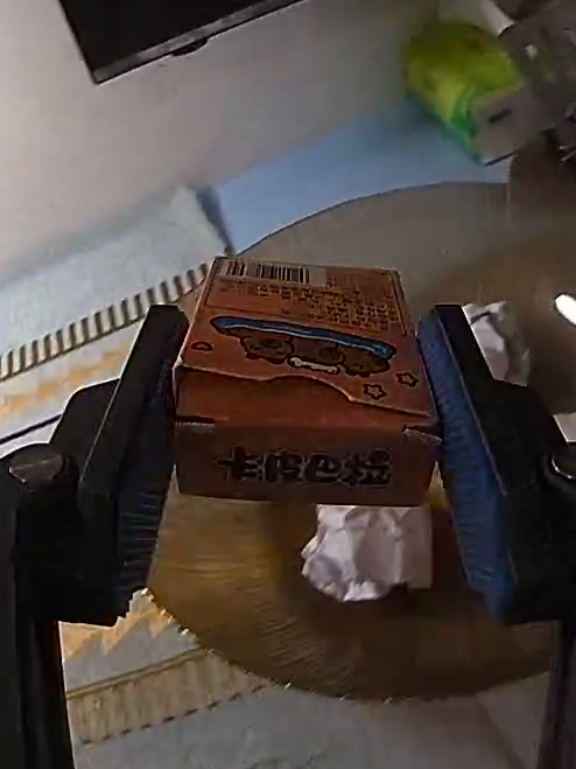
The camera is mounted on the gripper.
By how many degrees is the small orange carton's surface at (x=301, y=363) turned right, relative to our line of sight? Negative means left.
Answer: 7
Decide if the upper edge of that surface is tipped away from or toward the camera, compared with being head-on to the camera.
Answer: away
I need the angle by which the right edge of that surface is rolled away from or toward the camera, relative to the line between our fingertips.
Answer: 4 degrees away
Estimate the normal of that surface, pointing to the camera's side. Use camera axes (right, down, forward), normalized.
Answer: x=0.07, y=-0.76, z=-0.65
